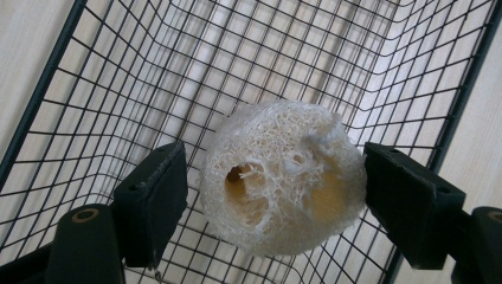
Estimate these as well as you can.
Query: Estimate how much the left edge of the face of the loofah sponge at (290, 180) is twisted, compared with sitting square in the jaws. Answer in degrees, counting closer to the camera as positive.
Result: 1
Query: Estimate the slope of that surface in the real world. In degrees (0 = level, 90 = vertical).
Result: 15°
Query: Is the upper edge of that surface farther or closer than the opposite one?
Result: Closer
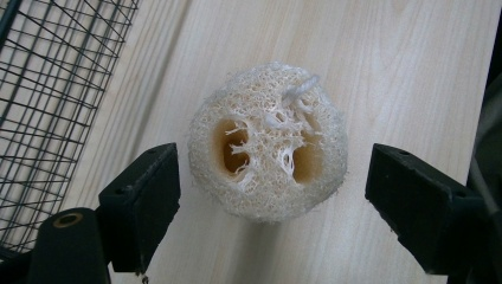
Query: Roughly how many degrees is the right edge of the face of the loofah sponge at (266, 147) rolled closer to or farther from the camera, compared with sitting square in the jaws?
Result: 3° closer
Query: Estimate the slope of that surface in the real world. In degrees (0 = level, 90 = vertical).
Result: 12°
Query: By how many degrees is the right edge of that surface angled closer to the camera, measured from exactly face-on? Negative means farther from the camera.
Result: 0
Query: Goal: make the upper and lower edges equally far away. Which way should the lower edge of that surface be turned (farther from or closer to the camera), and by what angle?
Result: Turn it 6° closer to the camera
